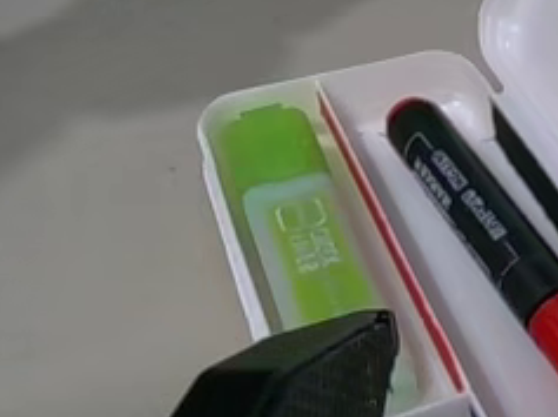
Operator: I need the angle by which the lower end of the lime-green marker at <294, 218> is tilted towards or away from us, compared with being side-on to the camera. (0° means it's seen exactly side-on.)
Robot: towards by 50°
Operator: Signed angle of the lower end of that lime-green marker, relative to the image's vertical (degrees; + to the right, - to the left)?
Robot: 20
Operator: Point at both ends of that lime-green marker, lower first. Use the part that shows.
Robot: <333, 324> and <255, 109>
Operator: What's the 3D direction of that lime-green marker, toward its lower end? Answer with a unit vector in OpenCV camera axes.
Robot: [0.20, 0.62, -0.76]
